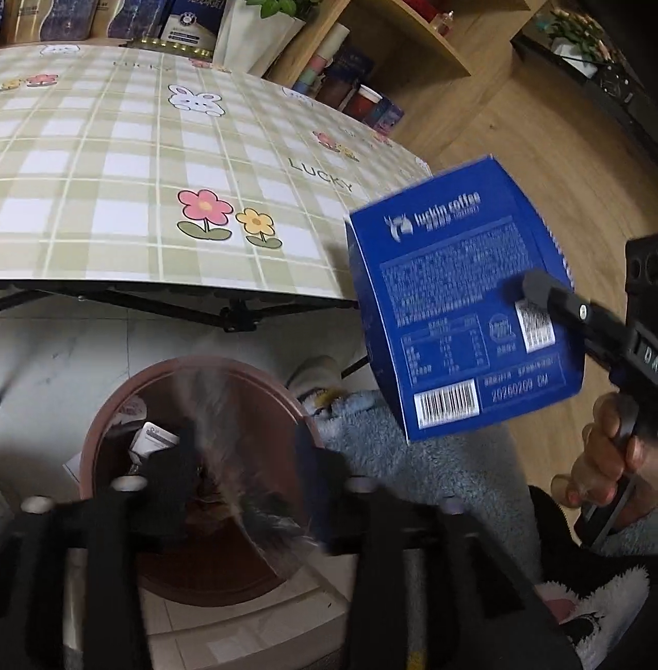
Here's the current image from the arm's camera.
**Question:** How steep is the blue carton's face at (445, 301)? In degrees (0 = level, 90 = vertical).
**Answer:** 64°

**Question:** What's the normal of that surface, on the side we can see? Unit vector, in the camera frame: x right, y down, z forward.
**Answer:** [-0.35, -0.05, -0.93]

